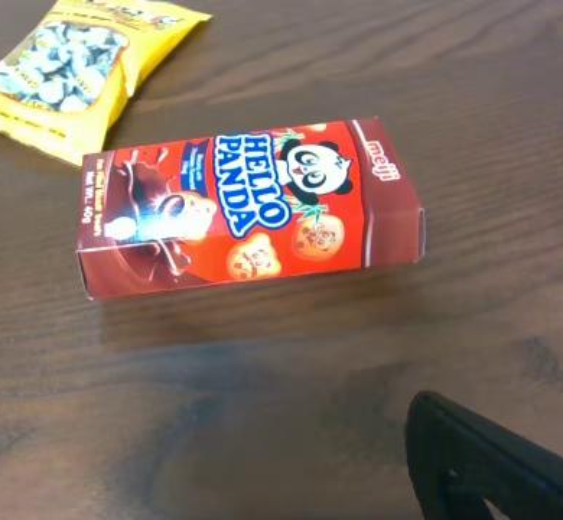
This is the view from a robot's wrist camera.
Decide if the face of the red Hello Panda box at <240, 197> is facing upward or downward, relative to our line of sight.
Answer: upward
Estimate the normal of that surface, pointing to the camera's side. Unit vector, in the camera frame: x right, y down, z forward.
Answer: [0.08, -0.55, -0.83]
